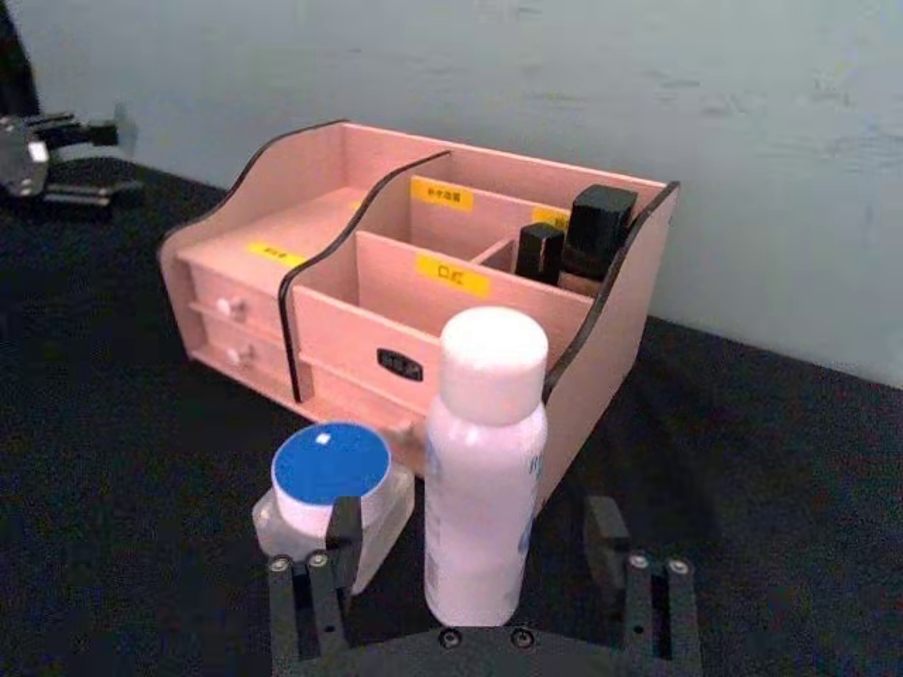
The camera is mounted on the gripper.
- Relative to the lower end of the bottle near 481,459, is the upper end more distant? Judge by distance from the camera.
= nope
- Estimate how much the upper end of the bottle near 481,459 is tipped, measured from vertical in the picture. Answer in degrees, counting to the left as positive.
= -4
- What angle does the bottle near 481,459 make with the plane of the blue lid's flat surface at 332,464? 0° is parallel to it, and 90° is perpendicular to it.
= 85°
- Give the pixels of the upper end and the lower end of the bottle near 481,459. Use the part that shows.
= 491,307 and 470,627
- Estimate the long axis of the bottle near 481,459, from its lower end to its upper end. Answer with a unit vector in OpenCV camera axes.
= (0.02, -0.88, -0.48)
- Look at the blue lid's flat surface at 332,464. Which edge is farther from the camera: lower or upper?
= upper
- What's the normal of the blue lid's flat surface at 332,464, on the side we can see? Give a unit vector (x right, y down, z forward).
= (0.00, -0.83, -0.56)
